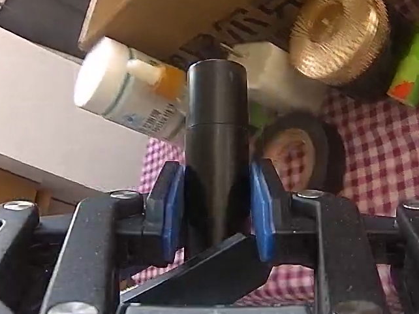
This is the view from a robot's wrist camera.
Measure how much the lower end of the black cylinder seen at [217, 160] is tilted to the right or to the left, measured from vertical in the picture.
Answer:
left by 1°
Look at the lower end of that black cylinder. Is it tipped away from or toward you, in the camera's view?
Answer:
toward
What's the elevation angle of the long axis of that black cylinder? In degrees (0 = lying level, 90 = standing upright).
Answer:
7°
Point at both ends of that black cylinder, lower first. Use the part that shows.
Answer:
[215, 259] and [218, 59]
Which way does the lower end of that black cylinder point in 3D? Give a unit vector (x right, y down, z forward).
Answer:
[-0.02, 0.97, -0.25]
